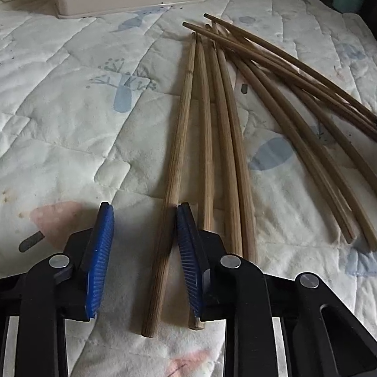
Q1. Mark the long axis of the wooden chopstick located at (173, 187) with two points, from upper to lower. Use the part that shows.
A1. (192, 34) and (146, 337)

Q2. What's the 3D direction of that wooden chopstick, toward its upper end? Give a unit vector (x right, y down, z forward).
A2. x=0.10, y=-0.87, z=0.49

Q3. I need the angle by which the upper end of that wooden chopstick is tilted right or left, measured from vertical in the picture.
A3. 9° right.

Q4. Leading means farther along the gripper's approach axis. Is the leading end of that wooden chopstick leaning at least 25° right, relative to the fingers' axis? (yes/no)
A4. No.

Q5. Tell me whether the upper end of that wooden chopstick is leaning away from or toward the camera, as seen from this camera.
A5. Away.

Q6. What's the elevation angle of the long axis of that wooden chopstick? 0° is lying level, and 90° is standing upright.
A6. 1°.

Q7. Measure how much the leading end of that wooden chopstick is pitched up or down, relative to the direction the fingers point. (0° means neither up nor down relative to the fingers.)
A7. 37° up.

